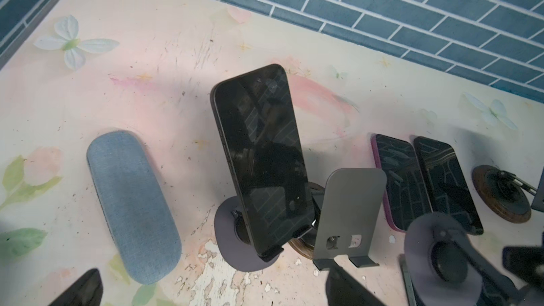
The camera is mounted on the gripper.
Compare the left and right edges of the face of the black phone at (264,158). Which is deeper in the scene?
the right edge
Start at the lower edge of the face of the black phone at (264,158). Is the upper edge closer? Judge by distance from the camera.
yep
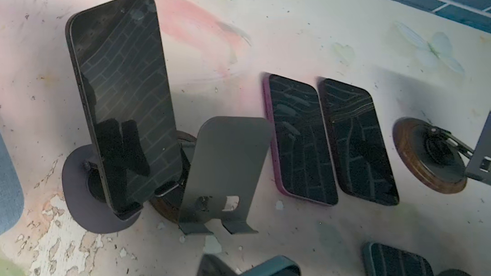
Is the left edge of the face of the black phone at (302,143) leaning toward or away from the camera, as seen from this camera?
toward the camera
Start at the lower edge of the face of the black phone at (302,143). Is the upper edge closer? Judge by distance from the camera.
nope
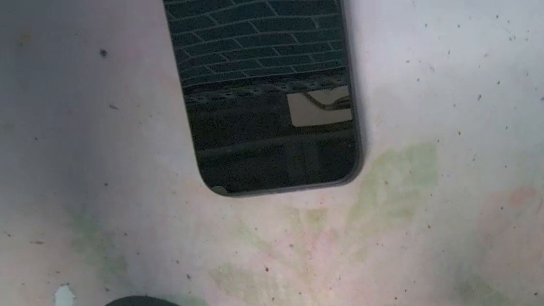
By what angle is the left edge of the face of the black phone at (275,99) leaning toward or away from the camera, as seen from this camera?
away from the camera by 25°
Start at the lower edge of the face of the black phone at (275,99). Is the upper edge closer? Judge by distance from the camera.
nope
